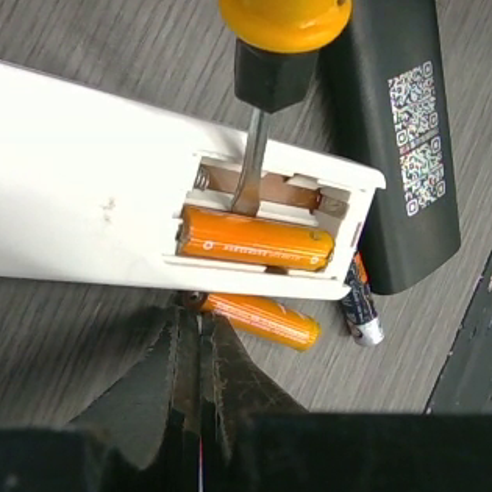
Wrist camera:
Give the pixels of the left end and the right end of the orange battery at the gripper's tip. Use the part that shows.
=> 179,228 and 332,254
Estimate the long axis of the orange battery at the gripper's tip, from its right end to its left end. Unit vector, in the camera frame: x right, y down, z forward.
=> x=-0.77, y=-0.13, z=-0.63
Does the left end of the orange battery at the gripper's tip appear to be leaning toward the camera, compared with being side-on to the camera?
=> Yes.
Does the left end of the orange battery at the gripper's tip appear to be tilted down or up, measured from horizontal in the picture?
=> Up.
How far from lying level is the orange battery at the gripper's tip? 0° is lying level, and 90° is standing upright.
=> 2°.
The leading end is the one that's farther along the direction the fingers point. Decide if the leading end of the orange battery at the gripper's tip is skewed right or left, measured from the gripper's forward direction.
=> Right.
